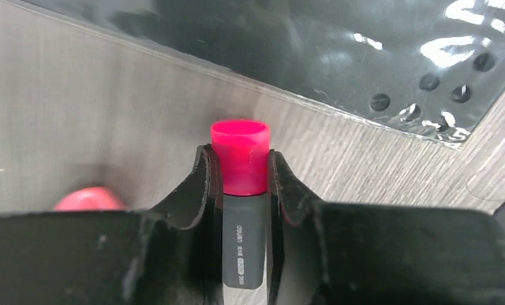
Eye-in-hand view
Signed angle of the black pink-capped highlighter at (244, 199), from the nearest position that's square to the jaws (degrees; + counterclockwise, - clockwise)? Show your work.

Ends: upper (243, 120); lower (244, 289)
Axis, lower to upper (right, down, forward): (0.00, -0.96, -0.29)
Fingers: (-0.01, -0.84, 0.55)
Result: 0

